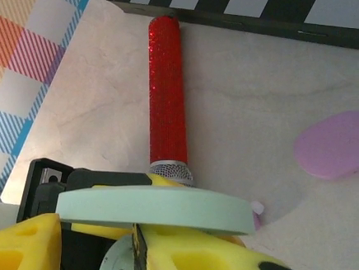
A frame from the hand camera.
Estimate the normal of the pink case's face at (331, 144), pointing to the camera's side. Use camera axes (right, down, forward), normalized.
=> x=-0.57, y=-0.21, z=-0.79
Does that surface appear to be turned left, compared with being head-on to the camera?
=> Yes.
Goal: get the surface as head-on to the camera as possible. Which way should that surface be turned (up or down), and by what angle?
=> Turn it 11° down.
